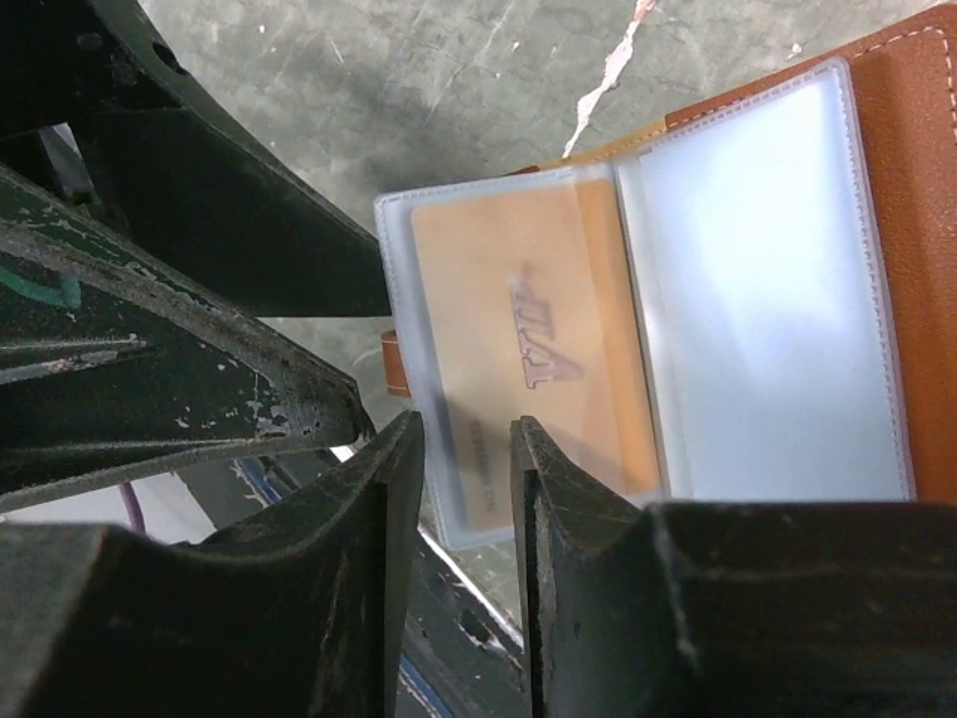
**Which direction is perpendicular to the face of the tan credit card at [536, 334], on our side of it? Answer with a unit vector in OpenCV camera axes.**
[0.20, 0.09, -0.98]

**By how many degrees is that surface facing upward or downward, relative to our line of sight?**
3 degrees downward.

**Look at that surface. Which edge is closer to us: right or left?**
The left edge.

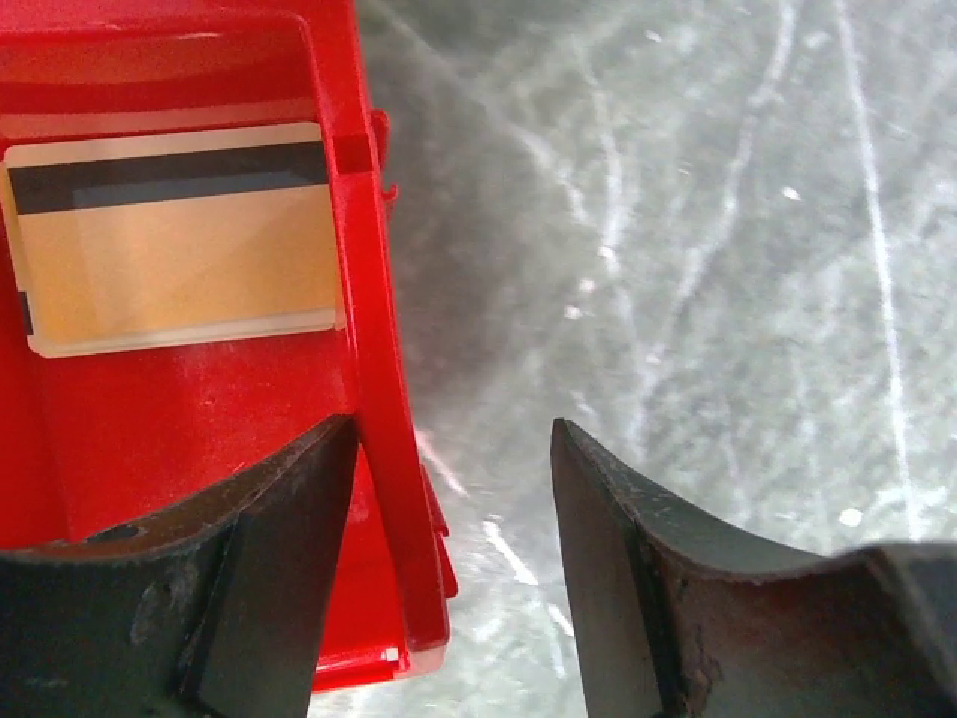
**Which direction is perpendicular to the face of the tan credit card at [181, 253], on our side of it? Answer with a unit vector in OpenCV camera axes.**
[0.22, 0.31, -0.92]

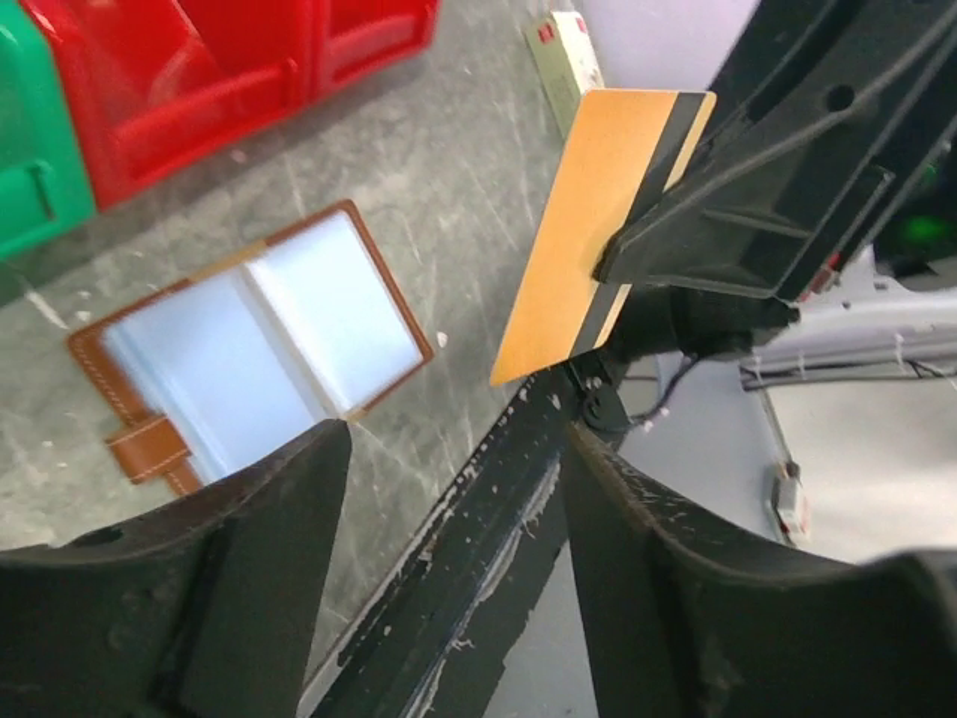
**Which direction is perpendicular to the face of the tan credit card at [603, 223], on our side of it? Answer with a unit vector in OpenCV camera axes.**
[0.59, 0.57, -0.58]

